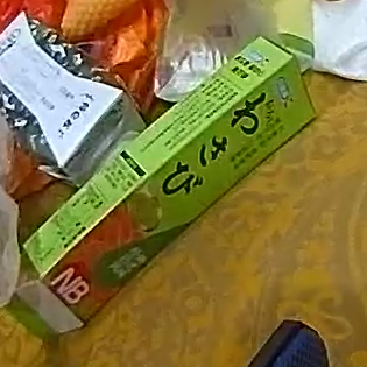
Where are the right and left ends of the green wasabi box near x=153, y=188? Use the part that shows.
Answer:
x=299, y=62 and x=20, y=322
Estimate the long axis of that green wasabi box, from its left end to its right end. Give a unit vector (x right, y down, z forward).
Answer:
[0.76, -0.65, 0.11]
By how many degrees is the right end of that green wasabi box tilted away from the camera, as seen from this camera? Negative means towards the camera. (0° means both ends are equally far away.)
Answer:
4
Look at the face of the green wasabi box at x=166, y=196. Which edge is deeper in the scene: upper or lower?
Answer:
The lower edge
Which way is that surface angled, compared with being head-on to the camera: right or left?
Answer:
Right
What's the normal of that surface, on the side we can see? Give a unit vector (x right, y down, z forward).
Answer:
[0.50, 0.48, -0.73]
